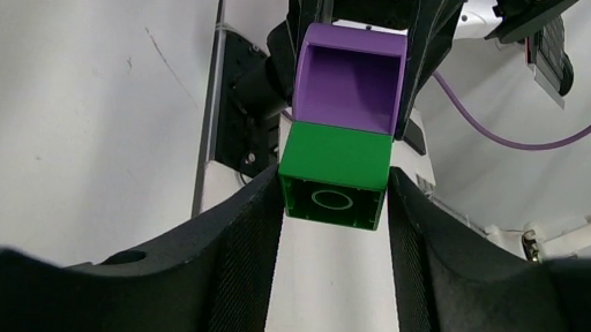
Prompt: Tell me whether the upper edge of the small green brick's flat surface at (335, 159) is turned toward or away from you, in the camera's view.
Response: Away from me

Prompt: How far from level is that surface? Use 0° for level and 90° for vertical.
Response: 56 degrees

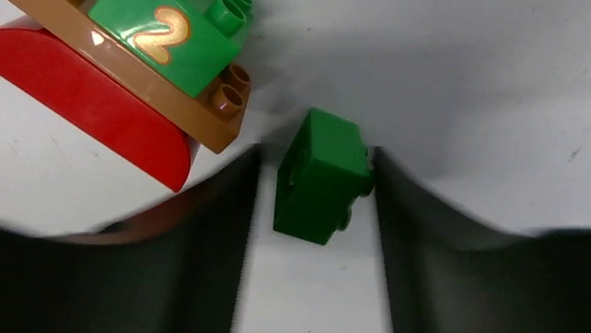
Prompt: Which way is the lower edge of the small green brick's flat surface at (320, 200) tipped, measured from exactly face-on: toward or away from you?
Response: Away from me

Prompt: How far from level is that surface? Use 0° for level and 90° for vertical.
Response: 1 degree

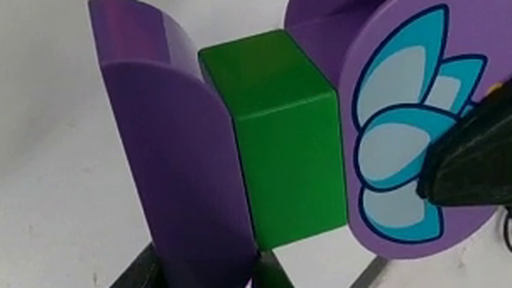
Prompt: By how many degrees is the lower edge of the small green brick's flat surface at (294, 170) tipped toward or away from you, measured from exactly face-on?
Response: 30 degrees away from me

